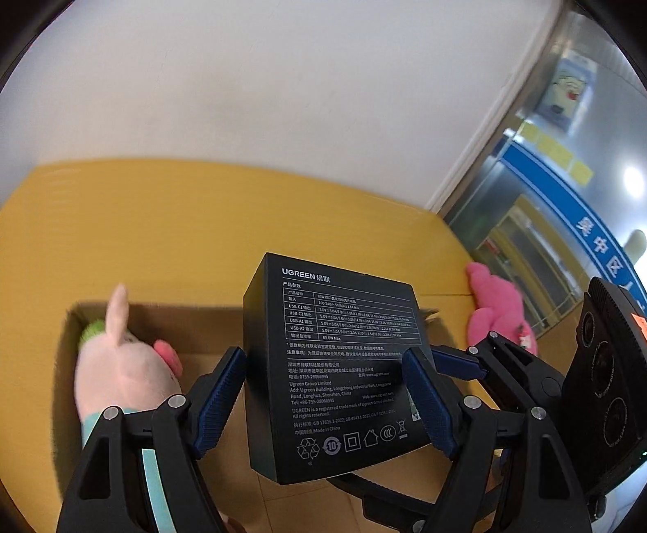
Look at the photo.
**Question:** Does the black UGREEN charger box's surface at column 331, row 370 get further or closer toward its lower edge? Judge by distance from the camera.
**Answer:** closer

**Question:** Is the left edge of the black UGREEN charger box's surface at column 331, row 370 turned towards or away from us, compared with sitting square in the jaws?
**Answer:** towards

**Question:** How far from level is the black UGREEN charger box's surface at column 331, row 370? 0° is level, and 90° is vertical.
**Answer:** 13°

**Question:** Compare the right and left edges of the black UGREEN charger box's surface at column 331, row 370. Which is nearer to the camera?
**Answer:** left

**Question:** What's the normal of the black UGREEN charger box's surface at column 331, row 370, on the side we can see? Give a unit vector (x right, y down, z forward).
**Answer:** (0.46, -0.48, -0.75)

